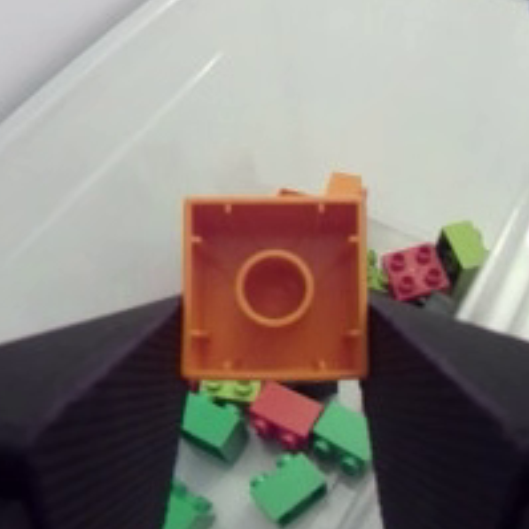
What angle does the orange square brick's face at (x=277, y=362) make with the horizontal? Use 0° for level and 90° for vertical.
23°
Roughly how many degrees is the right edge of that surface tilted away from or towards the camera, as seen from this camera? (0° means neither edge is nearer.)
0°
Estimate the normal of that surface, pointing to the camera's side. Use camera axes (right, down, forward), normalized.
x=-0.02, y=-0.18, z=-0.98
